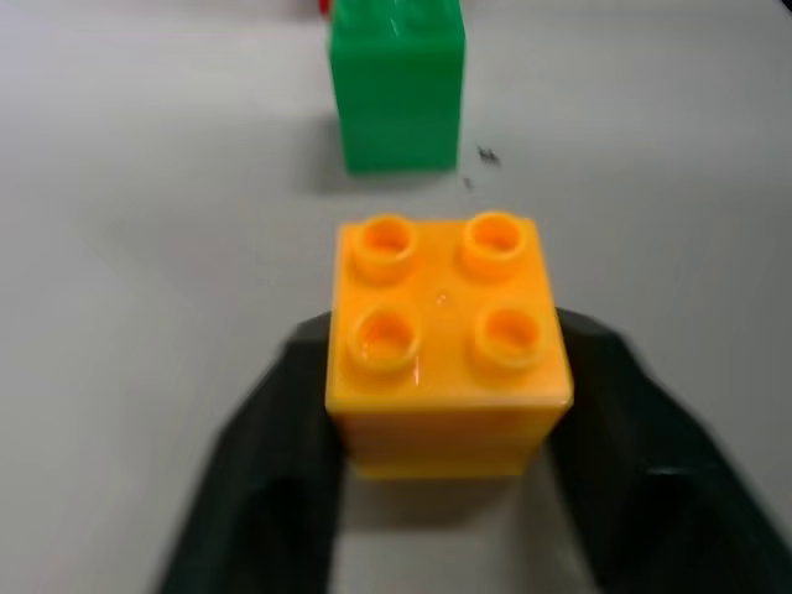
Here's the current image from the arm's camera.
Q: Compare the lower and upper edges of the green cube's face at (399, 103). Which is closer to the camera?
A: The upper edge.
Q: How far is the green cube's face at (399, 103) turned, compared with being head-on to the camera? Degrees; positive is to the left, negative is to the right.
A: -2
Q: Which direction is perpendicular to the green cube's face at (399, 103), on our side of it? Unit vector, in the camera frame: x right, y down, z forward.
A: x=0.02, y=0.83, z=-0.56
